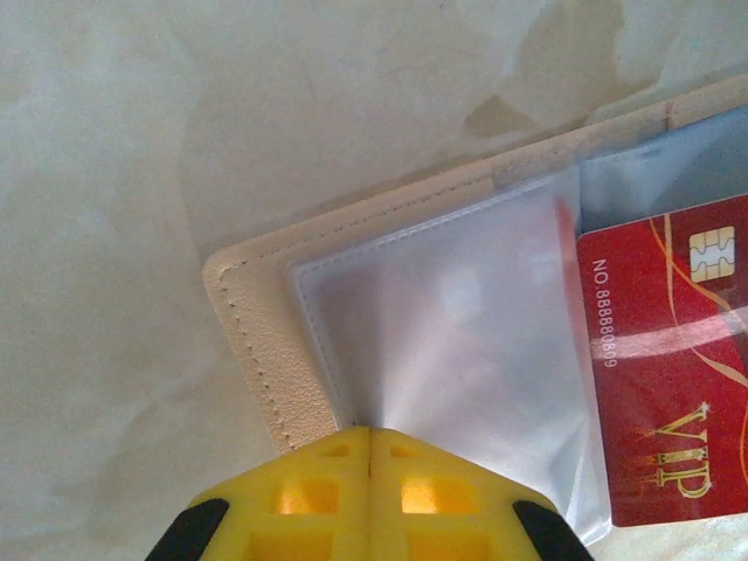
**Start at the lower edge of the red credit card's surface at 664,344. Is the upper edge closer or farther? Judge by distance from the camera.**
closer

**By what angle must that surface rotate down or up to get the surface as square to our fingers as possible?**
turn it 5 degrees down

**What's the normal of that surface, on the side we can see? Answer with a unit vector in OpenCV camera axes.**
x=-0.09, y=0.34, z=-0.94

